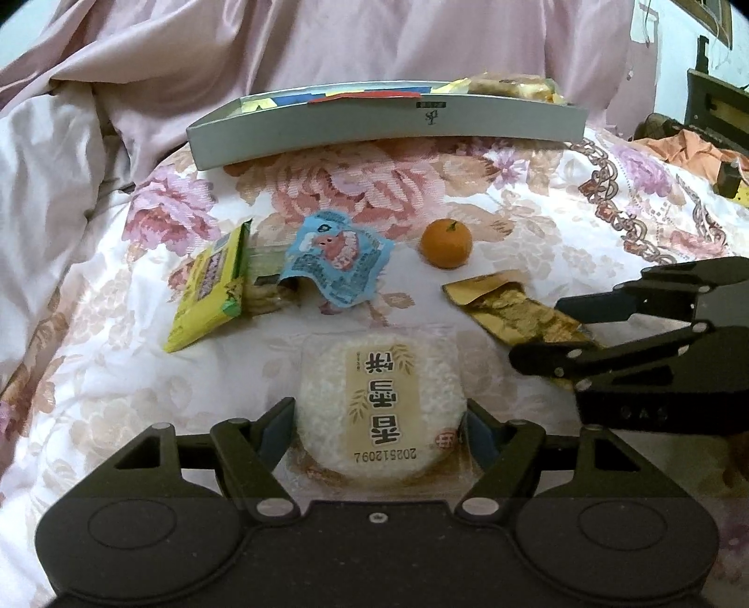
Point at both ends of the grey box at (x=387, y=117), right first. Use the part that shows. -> (x=586, y=129) and (x=189, y=150)
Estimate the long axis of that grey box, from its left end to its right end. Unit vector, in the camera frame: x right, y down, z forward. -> (0.98, -0.15, 0.10)
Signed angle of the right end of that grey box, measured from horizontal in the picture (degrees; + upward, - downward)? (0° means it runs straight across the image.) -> 3
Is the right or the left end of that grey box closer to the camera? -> The left end.
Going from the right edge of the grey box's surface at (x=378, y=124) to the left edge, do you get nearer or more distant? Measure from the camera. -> Nearer.
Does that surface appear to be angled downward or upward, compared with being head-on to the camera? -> Down.
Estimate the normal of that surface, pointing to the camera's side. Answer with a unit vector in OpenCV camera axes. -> (0.21, 0.72, -0.66)
